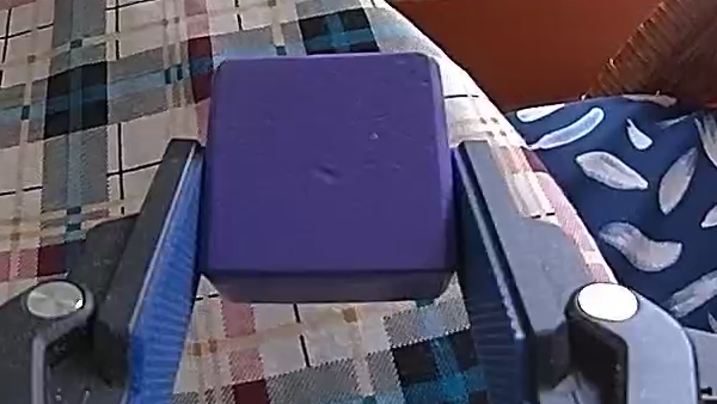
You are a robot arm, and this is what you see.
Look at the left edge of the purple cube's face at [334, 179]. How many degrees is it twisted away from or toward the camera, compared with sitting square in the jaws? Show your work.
Normal (right, down, forward): (-0.02, -0.35, -0.94)
Line between the fingertips: (1.00, -0.01, 0.05)
Result: Away by 4°
